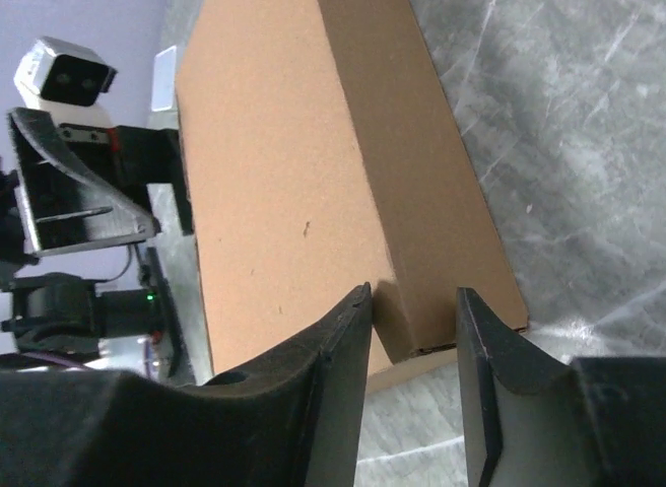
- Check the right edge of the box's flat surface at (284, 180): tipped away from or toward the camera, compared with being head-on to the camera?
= Toward
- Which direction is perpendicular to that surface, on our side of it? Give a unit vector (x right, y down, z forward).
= [-0.85, -0.03, -0.53]
